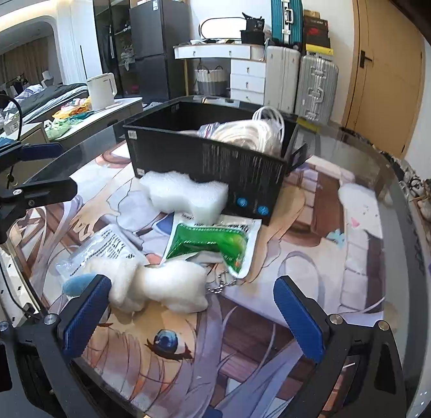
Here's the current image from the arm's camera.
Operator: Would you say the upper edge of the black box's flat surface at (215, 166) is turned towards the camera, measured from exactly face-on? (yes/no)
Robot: yes
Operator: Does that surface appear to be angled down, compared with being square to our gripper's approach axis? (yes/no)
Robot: yes
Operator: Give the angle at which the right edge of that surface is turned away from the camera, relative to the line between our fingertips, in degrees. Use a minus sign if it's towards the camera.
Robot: -31
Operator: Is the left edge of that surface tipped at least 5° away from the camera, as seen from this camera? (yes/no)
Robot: yes
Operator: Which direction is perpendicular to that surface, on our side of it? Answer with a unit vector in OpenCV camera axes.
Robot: [-0.45, 0.61, -0.66]
